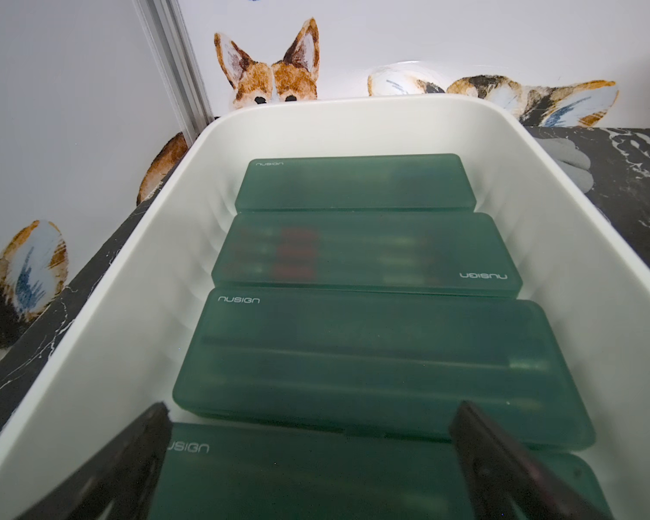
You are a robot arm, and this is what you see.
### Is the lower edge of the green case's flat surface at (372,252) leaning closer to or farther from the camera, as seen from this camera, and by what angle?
closer to the camera by 42°

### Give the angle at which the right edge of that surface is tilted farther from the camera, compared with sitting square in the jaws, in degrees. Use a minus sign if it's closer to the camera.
-4

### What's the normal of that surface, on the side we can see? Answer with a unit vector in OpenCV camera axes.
[-0.05, -0.66, -0.75]

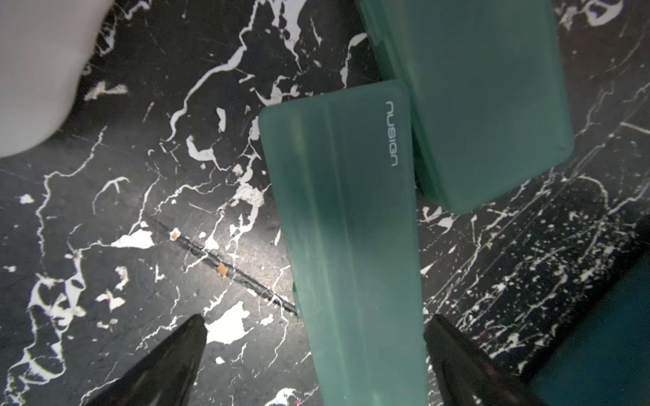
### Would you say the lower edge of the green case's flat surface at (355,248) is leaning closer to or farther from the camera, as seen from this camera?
farther from the camera

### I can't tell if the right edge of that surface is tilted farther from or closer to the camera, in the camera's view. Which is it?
farther from the camera

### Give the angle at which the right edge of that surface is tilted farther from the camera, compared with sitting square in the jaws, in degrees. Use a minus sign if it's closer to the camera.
5

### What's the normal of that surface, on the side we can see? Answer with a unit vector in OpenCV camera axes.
[0.11, 0.28, -0.95]

